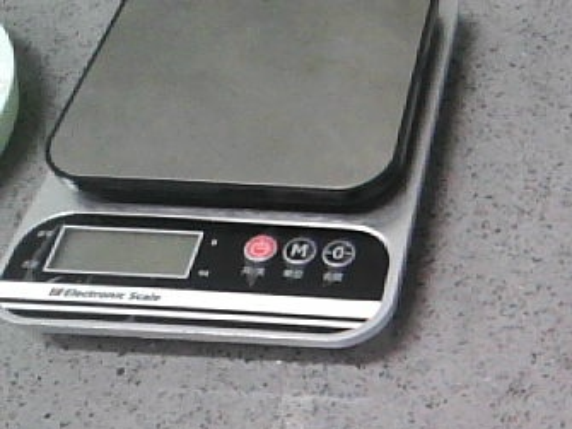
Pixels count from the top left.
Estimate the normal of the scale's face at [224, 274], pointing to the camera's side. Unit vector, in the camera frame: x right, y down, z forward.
x=-0.28, y=-0.57, z=-0.77
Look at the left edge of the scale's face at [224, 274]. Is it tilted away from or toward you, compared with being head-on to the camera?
Away.
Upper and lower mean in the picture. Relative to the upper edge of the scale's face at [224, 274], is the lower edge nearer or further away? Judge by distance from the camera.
Nearer.
